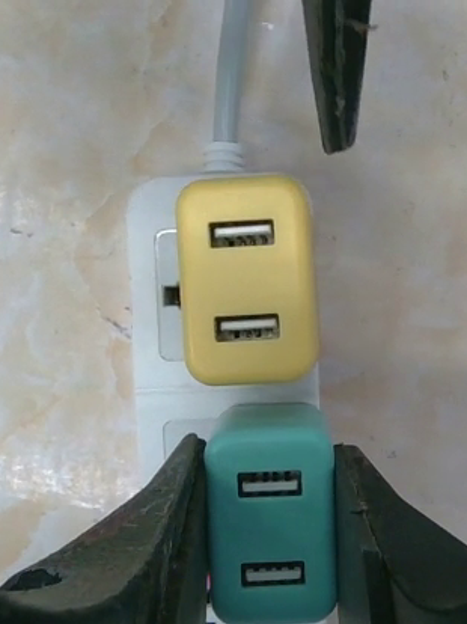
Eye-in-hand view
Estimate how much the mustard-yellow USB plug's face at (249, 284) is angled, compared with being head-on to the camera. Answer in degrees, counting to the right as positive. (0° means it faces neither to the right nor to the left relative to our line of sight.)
-4
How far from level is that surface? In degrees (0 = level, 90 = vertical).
3 degrees
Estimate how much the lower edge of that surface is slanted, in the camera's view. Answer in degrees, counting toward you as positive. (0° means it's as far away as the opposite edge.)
4
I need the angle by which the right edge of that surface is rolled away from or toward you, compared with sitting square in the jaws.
0 degrees
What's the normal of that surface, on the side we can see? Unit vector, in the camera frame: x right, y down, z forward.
x=-0.09, y=-0.02, z=-1.00
